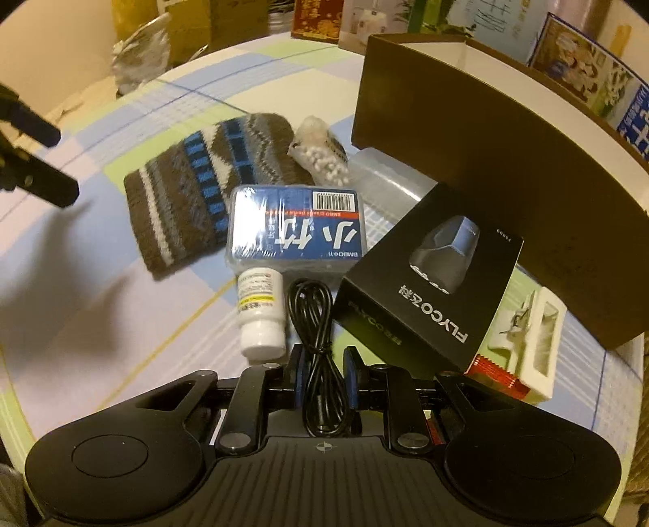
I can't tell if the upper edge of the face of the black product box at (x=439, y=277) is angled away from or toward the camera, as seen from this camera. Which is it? Away from the camera
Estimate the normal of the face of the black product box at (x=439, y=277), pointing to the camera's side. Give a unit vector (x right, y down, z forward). x=0.11, y=-0.58, z=-0.81
